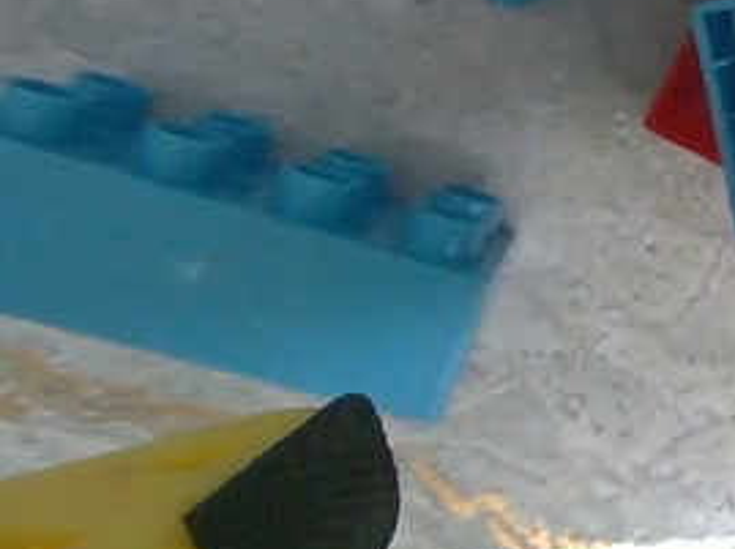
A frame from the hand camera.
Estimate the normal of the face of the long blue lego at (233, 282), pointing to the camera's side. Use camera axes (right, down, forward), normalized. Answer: x=-0.25, y=0.26, z=-0.93
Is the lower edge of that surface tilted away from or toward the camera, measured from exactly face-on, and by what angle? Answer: 16° away from the camera
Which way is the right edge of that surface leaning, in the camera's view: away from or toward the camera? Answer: toward the camera
